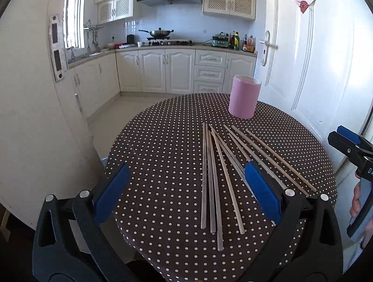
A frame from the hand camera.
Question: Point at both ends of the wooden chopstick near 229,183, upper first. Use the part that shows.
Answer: 212,131 and 242,234

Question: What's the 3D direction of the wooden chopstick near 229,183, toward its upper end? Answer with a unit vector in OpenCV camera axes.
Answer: (-0.06, -0.65, 0.76)

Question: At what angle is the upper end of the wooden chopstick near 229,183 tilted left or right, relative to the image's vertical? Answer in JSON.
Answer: {"direction": "left", "degrees": 16}

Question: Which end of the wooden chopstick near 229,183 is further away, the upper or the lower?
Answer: upper

